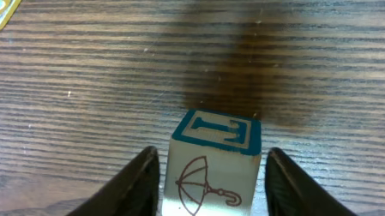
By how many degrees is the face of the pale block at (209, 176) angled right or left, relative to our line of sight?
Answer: left by 5°
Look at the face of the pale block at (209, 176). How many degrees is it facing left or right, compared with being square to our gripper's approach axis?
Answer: left by 5°
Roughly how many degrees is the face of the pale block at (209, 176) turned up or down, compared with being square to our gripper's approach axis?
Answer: up by 28°
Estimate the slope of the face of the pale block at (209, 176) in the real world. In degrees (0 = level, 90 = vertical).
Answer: 14°
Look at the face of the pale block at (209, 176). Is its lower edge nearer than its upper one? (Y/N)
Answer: N
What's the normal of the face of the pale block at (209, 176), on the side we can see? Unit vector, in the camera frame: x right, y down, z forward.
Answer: [-0.15, 0.11, -0.98]
